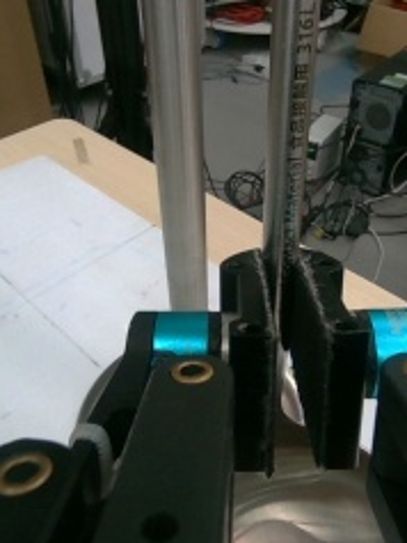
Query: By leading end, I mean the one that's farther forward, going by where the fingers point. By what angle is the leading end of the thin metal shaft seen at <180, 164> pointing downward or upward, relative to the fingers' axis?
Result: Downward by 69 degrees
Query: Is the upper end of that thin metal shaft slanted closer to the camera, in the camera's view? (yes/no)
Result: Yes
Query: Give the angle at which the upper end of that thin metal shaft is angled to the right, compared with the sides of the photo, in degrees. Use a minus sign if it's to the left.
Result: -4
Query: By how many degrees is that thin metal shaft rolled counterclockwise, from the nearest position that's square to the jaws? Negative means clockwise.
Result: 1
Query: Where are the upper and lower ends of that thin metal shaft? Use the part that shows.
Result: <169, 0> and <189, 309>
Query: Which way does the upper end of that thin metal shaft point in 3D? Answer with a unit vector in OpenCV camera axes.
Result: x=-0.03, y=-0.78, z=-0.62
